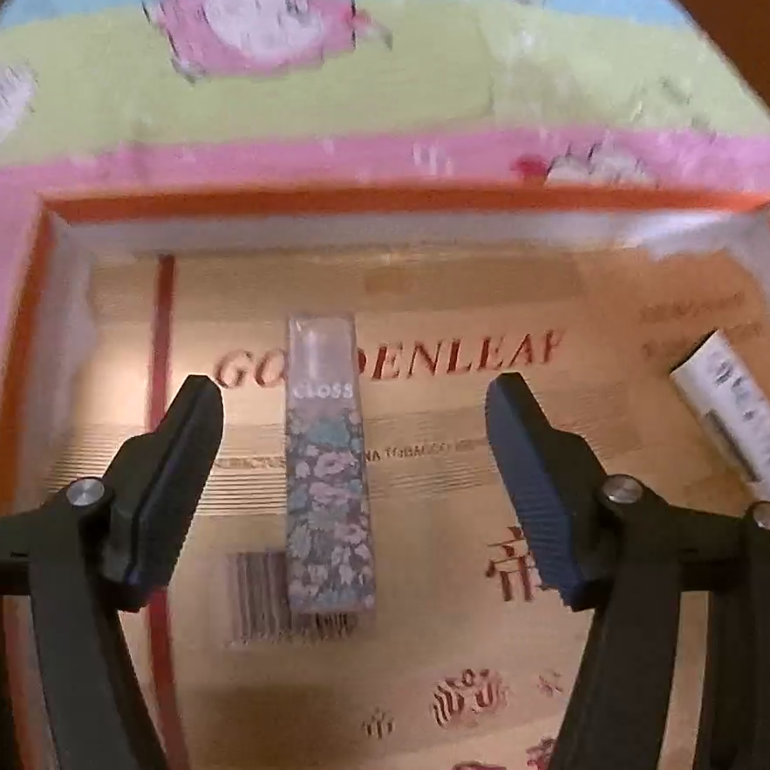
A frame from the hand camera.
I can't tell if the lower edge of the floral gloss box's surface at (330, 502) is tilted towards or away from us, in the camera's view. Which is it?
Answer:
towards us
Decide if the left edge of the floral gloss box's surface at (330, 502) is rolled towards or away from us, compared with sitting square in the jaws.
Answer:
towards us
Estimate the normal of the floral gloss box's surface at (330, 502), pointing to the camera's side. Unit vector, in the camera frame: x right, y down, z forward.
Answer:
[0.20, -0.39, -0.90]
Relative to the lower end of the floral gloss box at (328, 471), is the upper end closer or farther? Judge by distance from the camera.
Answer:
farther
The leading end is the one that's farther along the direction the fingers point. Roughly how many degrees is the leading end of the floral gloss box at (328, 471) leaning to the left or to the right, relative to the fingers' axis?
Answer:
5° to the left
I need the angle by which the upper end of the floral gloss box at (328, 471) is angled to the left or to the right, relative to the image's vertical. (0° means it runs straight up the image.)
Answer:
3° to the left
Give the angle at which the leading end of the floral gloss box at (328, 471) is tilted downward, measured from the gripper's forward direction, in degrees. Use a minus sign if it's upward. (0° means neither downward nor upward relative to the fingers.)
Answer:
-36
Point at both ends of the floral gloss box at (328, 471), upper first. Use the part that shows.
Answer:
(321, 316) and (337, 624)
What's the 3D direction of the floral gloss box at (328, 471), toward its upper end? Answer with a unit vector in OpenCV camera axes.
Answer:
[-0.09, -0.91, 0.40]
